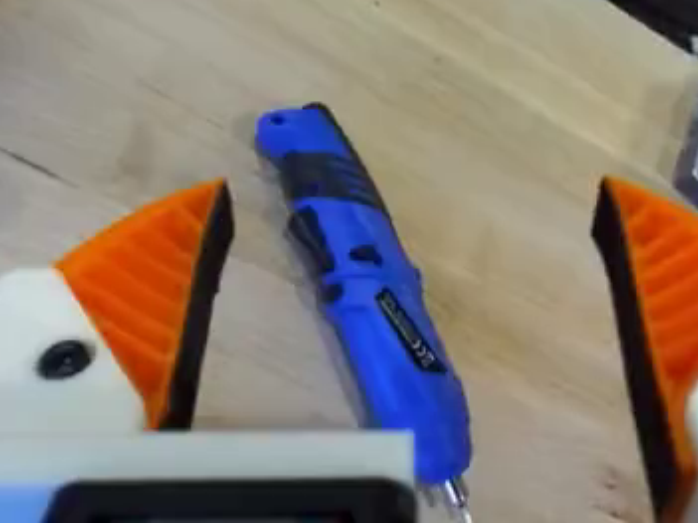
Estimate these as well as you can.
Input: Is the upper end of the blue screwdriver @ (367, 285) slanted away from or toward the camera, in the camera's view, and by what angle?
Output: Away from the camera by 8°.
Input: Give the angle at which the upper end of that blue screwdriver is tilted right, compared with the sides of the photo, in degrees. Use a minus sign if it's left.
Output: -24
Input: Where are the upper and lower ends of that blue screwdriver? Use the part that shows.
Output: (287, 103) and (453, 481)
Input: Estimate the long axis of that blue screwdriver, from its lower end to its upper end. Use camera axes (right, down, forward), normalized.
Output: [-0.40, -0.90, 0.17]
